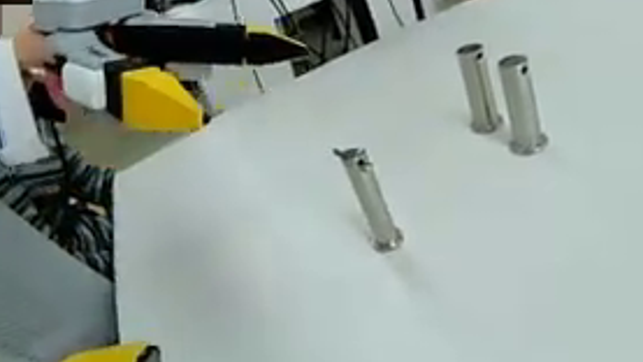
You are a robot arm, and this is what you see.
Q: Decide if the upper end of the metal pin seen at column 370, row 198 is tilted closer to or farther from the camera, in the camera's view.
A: Closer to the camera.
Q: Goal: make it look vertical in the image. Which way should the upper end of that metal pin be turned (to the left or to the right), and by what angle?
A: Turn it 22° to the right.
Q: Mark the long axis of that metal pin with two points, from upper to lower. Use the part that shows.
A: column 350, row 145 and column 391, row 250
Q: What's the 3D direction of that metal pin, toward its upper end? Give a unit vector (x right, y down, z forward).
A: [-0.35, -0.80, -0.49]
